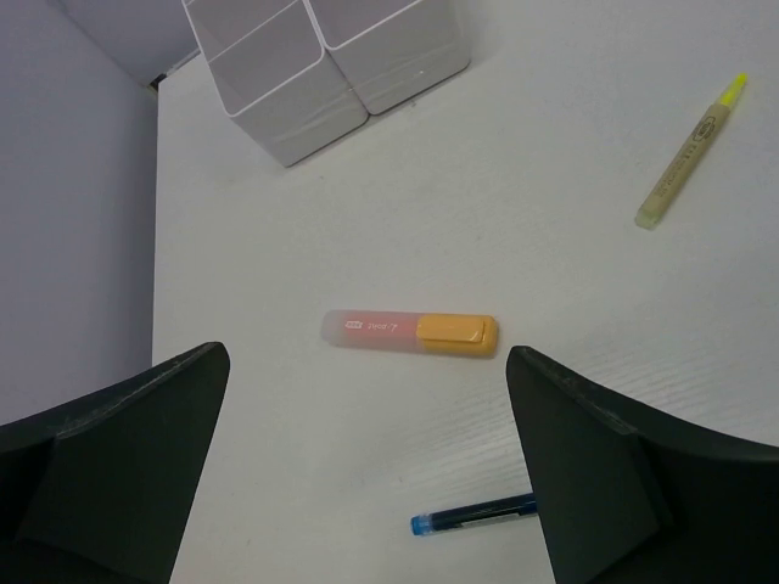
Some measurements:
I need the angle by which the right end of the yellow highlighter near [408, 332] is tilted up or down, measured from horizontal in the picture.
down by 3°
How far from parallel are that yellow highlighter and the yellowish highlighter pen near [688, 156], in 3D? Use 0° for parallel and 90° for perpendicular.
66°
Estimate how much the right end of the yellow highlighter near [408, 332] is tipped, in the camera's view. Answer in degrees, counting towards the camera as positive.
37
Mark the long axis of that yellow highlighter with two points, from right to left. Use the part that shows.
[497, 336] and [321, 327]
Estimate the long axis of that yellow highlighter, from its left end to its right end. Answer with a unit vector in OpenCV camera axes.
[0.79, -0.01, -0.61]
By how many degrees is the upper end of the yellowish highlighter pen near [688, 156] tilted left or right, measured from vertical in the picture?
right by 34°
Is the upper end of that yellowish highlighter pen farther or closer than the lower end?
farther
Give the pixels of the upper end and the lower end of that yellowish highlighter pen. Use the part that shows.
[745, 73] and [641, 227]
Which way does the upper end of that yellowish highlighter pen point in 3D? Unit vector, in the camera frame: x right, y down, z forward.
[0.58, -0.81, 0.09]
